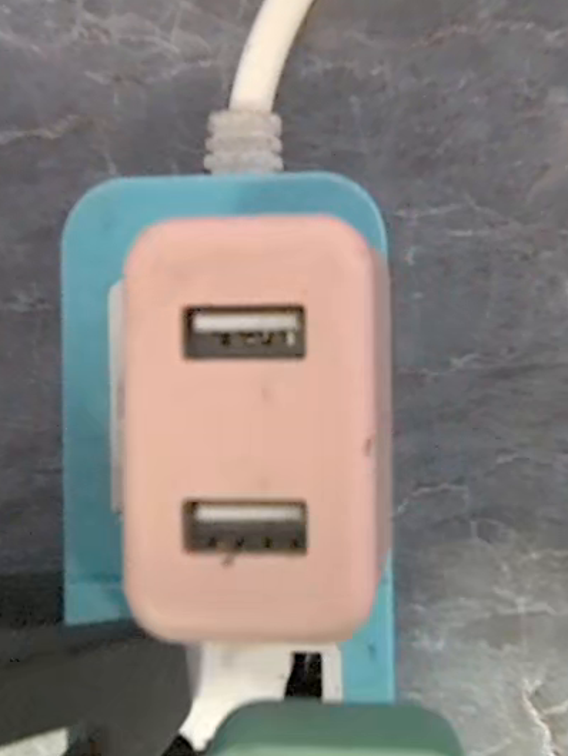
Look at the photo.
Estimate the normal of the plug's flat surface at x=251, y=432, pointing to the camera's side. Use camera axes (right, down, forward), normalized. [-0.14, 0.04, -0.99]
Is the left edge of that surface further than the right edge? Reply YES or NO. YES
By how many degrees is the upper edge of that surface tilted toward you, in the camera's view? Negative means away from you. 5
